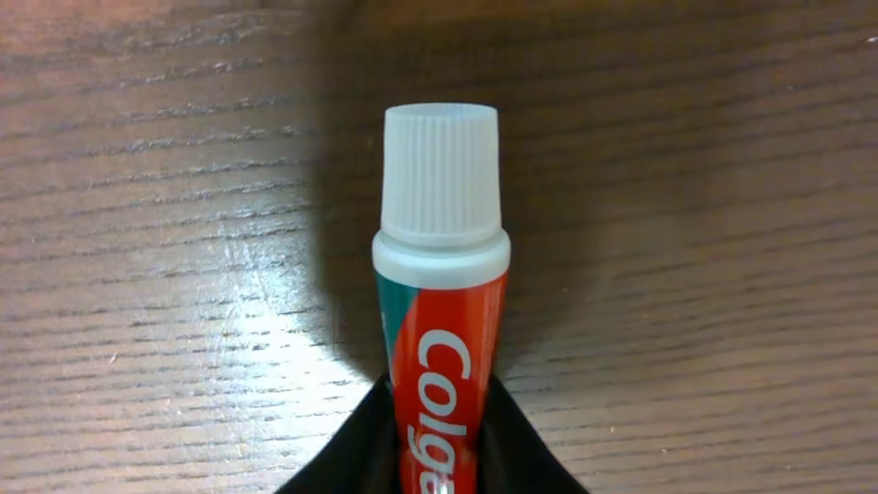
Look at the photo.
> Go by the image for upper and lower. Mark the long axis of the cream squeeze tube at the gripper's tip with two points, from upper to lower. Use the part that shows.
(443, 103) and (434, 493)
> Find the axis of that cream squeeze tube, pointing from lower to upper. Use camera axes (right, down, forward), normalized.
[0.02, -0.98, -0.21]
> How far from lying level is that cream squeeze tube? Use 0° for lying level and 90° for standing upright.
10 degrees
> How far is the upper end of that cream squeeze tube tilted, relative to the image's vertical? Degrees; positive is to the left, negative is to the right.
-1
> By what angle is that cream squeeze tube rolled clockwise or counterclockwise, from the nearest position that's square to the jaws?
1 degree CW
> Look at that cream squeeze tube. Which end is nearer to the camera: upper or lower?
upper
